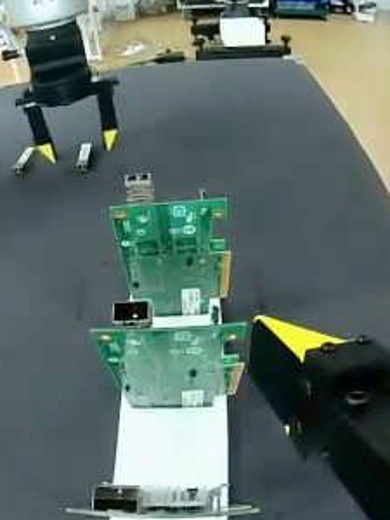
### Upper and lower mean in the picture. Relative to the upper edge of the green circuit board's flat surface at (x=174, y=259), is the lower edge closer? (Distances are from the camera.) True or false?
False

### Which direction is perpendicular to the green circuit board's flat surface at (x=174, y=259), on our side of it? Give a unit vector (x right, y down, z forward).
x=0.08, y=0.78, z=-0.62

